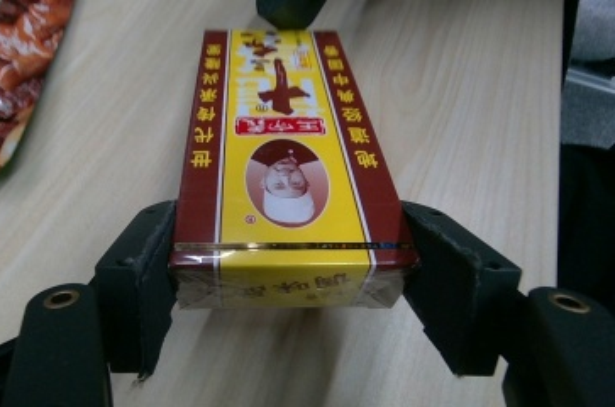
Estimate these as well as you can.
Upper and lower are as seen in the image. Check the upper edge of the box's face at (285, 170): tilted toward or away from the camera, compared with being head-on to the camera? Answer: away
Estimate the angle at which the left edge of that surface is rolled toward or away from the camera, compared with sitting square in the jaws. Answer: 1 degree toward
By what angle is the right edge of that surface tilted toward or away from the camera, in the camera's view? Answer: 7 degrees away
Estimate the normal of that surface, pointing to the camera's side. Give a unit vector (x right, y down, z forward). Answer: (0.13, -0.65, -0.75)
